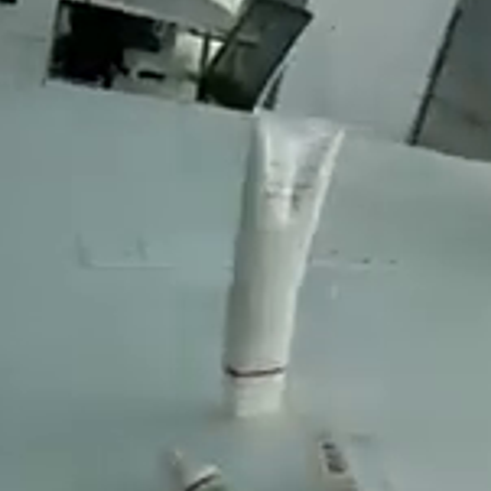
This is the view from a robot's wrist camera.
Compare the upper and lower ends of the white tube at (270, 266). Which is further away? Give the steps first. Ends: lower (250, 417); upper (303, 117)
Axis, upper to lower (right, down, forward): x=-0.18, y=0.93, z=0.33
Result: Lower
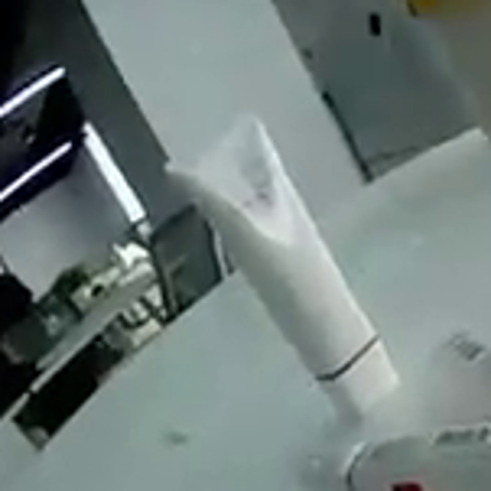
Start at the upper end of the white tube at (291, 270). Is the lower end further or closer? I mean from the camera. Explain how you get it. Ends: lower (376, 406); upper (210, 136)
Axis, upper to lower (right, down, forward): x=0.55, y=0.83, z=0.07
Result: Further
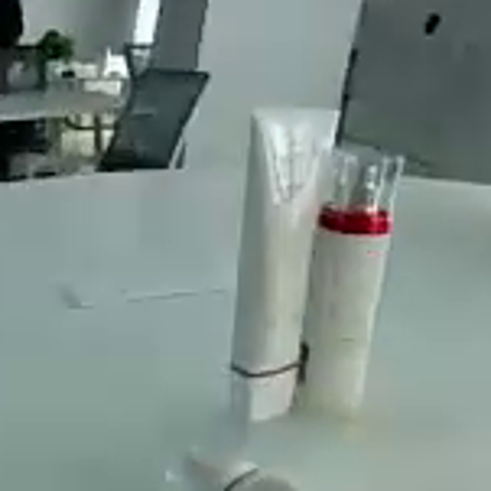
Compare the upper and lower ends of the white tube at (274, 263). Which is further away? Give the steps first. Ends: lower (259, 421); upper (297, 106)
Axis, upper to lower (right, down, forward): x=-0.08, y=0.96, z=0.25
Result: Lower
